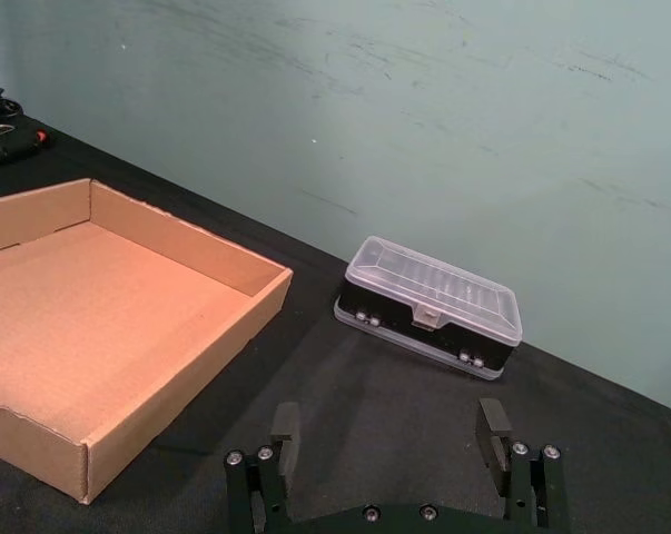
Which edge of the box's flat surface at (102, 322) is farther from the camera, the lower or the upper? Upper
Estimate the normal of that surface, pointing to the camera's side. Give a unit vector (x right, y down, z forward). (0.29, -0.84, -0.46)
